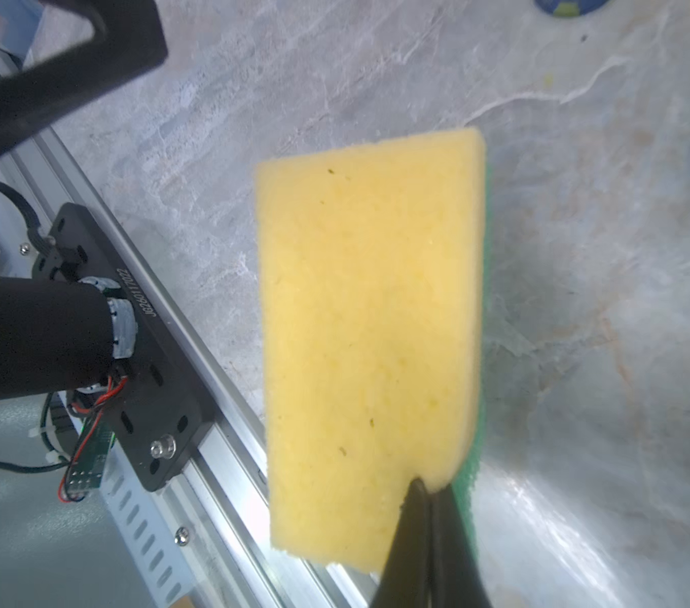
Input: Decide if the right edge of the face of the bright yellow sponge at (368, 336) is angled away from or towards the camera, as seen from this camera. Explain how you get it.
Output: Normal (right, down, forward): (-0.59, 0.03, -0.81)
Result: towards
